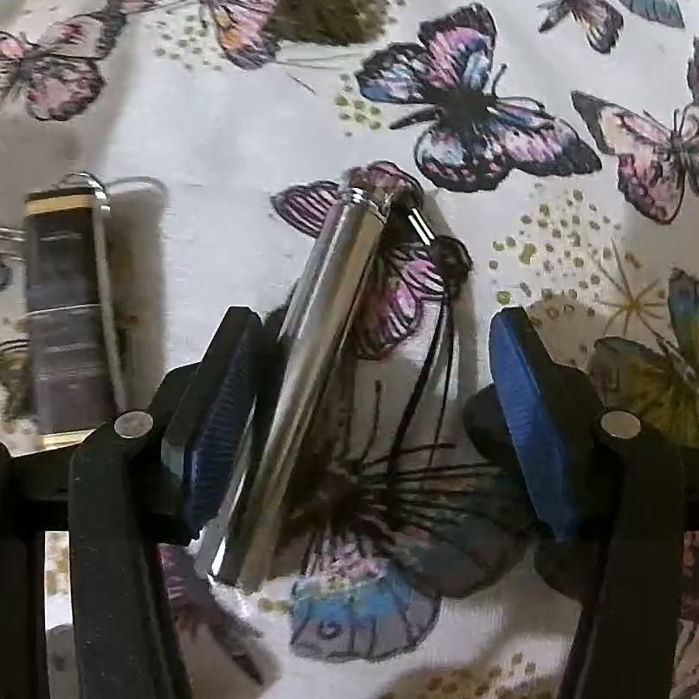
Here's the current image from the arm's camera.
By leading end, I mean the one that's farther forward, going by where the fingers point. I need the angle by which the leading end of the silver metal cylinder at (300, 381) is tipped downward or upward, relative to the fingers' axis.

44 degrees up

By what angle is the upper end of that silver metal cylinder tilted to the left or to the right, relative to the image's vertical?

19 degrees right

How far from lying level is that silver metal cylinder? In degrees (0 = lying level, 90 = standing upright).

1 degree

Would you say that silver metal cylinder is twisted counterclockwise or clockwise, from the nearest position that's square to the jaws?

CW

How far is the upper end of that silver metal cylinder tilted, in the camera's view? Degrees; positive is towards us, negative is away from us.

-10

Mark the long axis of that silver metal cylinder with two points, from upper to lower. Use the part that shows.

(373, 175) and (229, 584)

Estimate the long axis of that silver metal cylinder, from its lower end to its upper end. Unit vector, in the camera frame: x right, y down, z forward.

[0.30, -0.93, 0.23]

